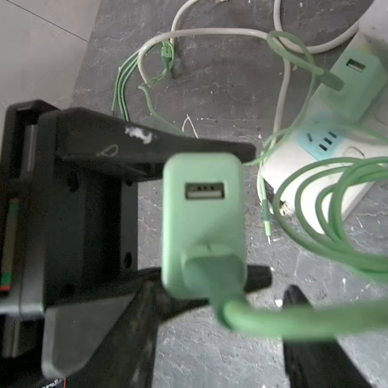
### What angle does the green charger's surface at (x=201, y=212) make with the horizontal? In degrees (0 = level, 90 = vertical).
41 degrees

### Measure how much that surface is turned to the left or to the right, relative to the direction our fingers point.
5 degrees right

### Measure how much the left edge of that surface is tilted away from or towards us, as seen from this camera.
1 degree towards

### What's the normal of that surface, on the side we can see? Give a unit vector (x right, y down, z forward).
(-0.01, 0.00, -1.00)

